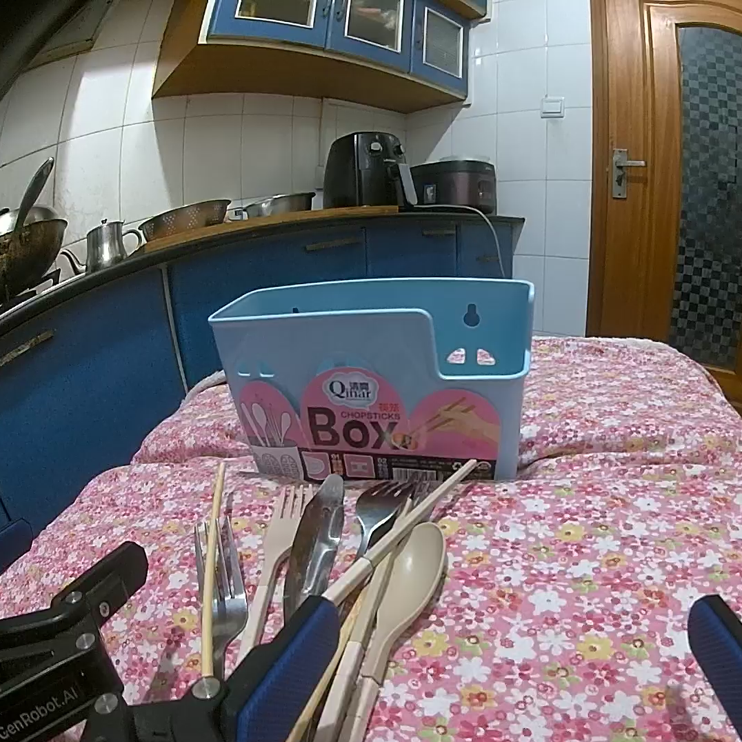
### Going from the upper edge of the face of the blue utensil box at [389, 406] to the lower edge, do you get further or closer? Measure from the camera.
further

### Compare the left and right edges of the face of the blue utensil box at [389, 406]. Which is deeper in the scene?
left

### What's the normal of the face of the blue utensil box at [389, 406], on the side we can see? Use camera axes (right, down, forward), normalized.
[-0.24, 0.44, -0.87]

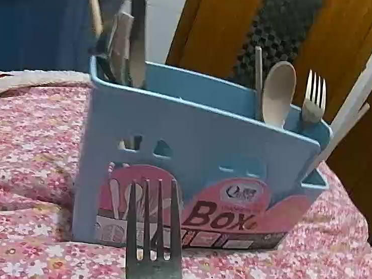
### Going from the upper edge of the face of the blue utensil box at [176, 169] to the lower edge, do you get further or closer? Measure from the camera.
further

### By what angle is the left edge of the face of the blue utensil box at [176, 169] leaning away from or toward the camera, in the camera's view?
toward by 7 deg

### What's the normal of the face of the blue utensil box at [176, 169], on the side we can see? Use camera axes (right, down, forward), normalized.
[0.12, 0.47, -0.87]

